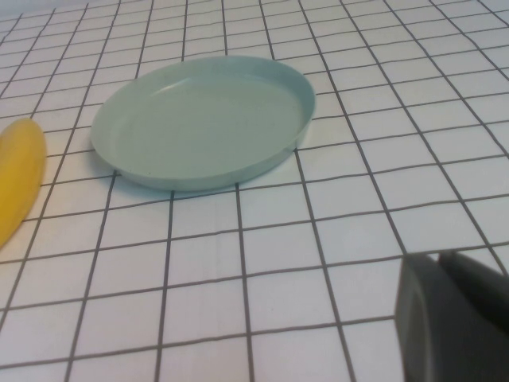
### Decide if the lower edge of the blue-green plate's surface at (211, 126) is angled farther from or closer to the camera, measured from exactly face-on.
closer

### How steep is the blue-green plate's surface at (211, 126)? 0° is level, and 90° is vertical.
2 degrees

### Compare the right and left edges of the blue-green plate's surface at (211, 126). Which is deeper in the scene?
left

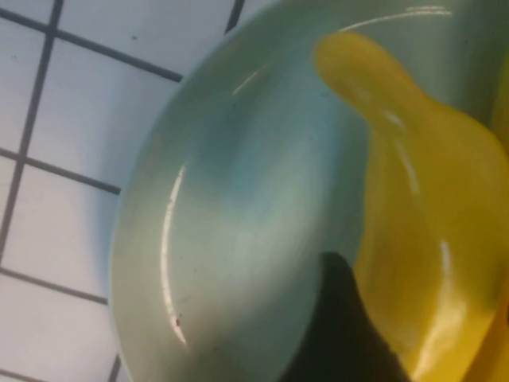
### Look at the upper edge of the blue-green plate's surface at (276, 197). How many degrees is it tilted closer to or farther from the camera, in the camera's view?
18 degrees closer

